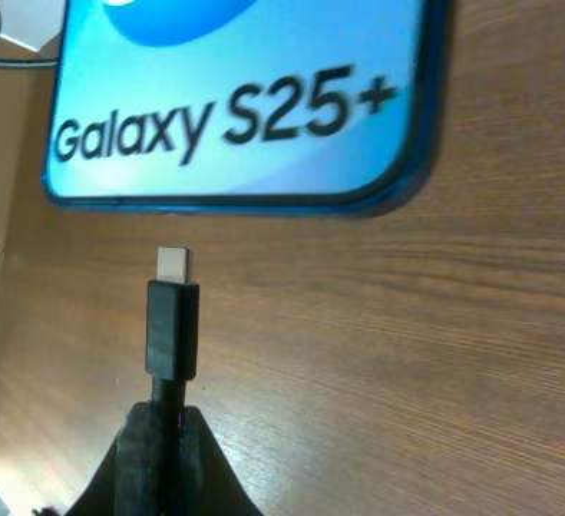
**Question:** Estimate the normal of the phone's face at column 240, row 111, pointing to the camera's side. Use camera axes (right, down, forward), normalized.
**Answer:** (-0.46, -0.10, -0.88)

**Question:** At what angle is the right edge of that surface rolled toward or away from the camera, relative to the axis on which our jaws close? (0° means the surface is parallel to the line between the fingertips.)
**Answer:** Toward by 40°.

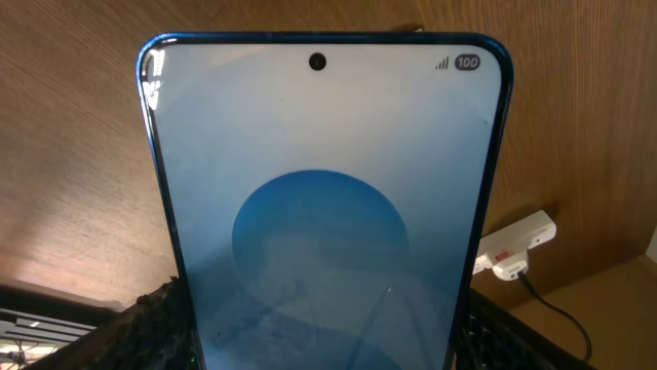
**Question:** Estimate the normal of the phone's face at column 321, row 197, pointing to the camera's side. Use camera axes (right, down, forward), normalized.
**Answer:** (-0.04, 0.39, -0.92)

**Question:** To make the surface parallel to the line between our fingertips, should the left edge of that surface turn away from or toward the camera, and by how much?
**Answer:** Turn it toward the camera by 2°.

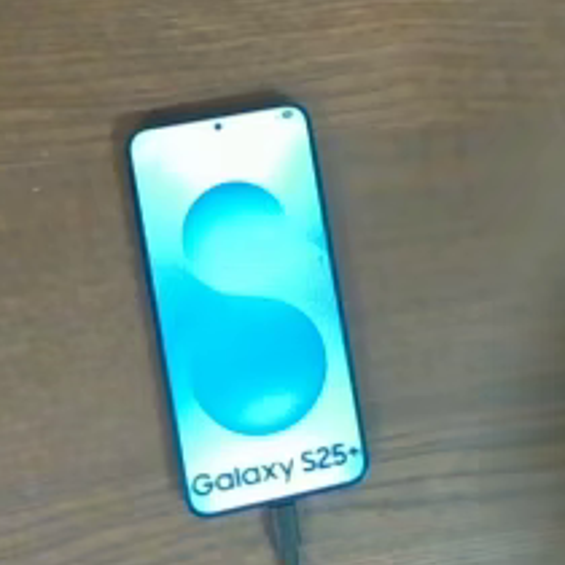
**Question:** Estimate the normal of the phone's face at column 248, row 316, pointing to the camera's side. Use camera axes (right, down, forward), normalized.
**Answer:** (0.10, 0.16, -0.98)

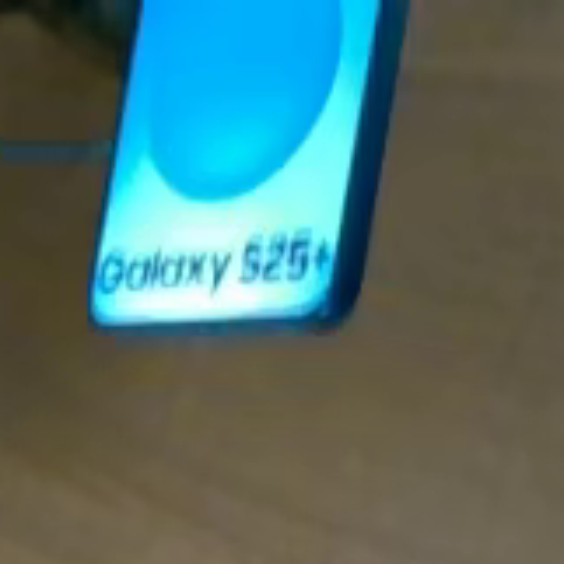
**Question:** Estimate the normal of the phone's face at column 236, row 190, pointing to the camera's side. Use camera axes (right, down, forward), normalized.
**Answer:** (-0.62, -0.30, -0.72)

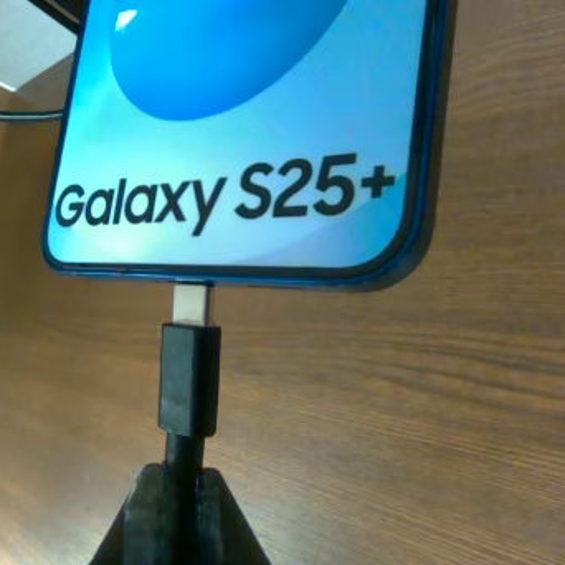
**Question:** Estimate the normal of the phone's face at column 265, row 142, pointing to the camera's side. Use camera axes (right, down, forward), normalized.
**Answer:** (-0.42, -0.19, -0.89)

